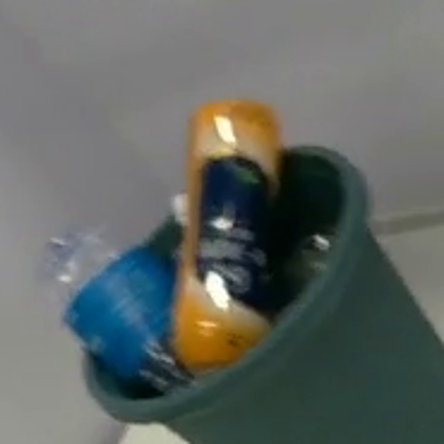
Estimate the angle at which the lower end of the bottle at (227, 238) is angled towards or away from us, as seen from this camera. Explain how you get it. Ends: lower (214, 375); upper (240, 99)
Axis, upper to lower (right, down, forward): (-0.09, 0.92, -0.39)
Result: 22° towards.
